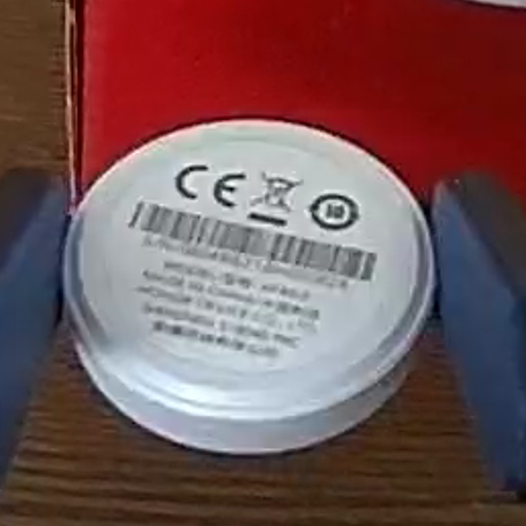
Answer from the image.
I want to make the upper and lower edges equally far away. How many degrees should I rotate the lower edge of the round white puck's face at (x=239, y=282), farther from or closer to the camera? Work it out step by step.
Normal (right, down, forward): x=0.02, y=-0.54, z=-0.84
Result: turn it farther from the camera by 32°
